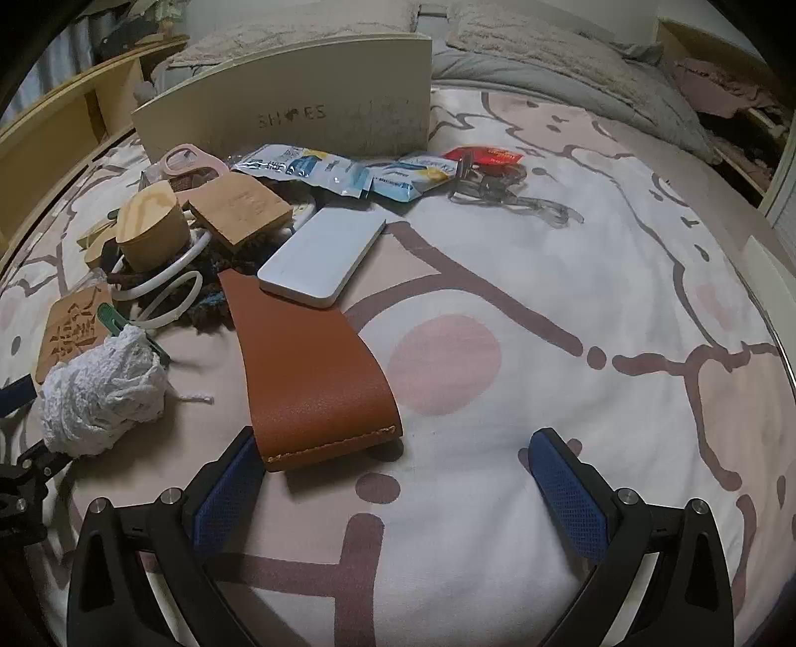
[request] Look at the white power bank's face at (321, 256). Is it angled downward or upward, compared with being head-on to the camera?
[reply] Up
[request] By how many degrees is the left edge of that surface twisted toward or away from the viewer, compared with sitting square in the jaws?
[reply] Toward by 12°
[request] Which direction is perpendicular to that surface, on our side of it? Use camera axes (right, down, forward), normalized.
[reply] [0.20, -0.62, -0.76]
